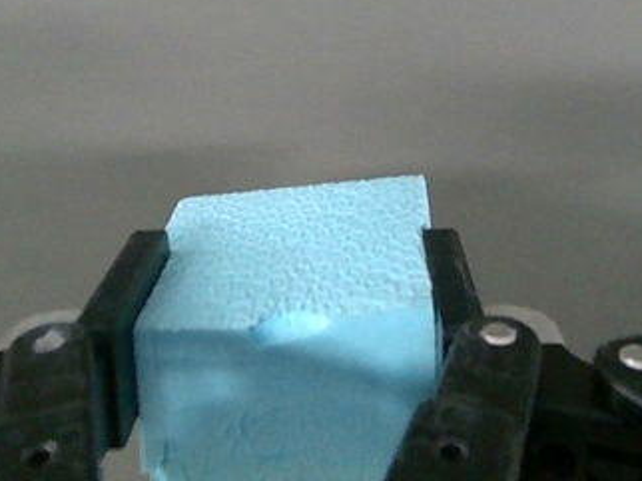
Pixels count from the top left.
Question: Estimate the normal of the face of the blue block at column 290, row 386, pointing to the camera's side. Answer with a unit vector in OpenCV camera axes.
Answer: (-0.02, 0.39, -0.92)

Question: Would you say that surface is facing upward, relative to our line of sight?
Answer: No

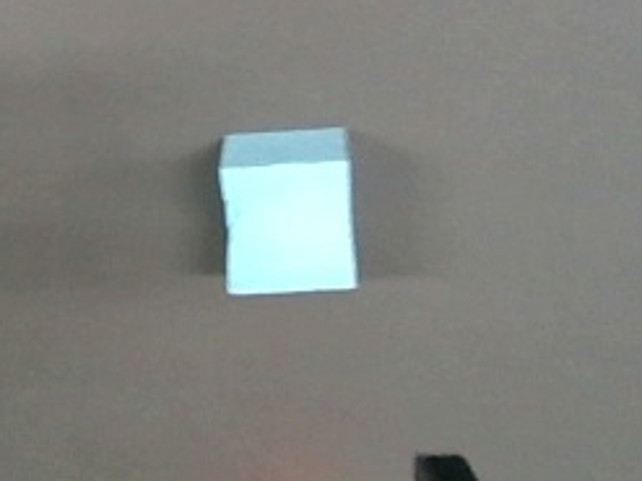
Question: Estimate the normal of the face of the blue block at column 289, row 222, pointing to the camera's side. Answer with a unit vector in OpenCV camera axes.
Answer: (0.03, 0.34, -0.94)

